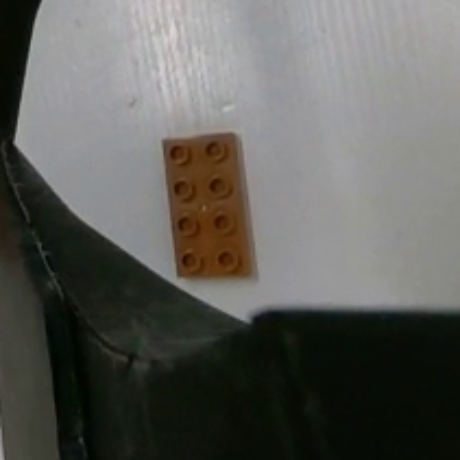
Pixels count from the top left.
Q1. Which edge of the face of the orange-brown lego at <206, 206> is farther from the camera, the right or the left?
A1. left

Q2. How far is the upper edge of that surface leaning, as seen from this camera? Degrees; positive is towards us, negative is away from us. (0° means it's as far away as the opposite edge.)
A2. 1

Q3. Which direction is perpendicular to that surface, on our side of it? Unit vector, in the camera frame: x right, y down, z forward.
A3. [-0.22, 0.04, -0.98]

